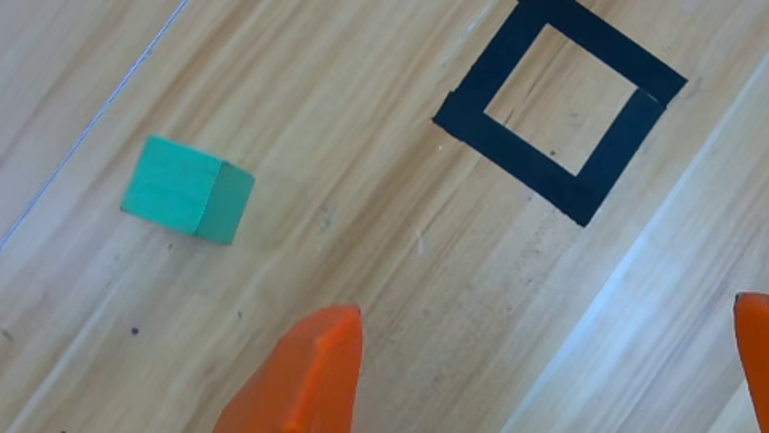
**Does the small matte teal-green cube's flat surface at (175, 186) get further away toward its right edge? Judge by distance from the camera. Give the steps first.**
Normal (right, down, forward): x=-0.20, y=-0.17, z=-0.96
Result: no

